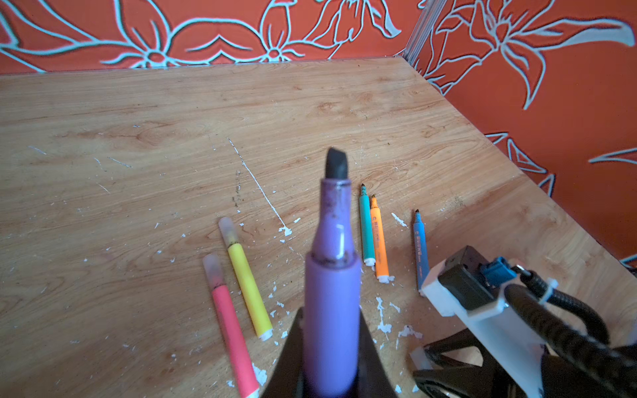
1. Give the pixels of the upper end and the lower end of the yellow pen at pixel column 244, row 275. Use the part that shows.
column 223, row 217 and column 267, row 339
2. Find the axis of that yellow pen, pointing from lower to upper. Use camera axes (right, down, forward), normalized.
(-0.48, -0.79, 0.37)
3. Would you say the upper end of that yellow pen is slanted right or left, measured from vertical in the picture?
Left
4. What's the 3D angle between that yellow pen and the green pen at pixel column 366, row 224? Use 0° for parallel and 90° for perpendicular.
33°
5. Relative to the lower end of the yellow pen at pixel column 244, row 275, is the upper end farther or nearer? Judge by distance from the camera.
Farther
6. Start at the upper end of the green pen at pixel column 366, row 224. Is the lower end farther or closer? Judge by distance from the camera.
Closer
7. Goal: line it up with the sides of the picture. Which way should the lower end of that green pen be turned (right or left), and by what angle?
Turn it 5° left
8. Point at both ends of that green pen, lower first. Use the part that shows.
column 369, row 266 and column 362, row 184
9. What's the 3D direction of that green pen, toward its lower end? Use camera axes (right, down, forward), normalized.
(-0.04, 0.82, -0.57)
